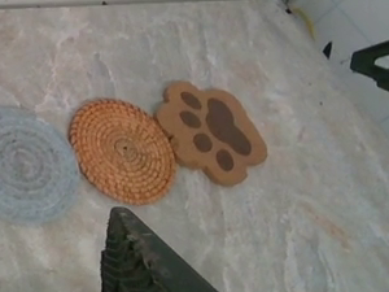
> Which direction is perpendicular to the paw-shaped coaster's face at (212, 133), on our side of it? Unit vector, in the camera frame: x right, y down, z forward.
[0.57, -0.47, -0.67]
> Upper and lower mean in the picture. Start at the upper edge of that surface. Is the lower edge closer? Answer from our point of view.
Yep
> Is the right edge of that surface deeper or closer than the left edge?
Deeper
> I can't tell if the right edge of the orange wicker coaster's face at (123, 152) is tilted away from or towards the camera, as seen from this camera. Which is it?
Away
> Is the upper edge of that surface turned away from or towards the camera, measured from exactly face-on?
Away
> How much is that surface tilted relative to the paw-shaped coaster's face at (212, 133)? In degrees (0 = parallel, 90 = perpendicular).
1°
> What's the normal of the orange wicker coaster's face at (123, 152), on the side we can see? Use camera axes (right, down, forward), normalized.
[0.57, -0.46, -0.68]
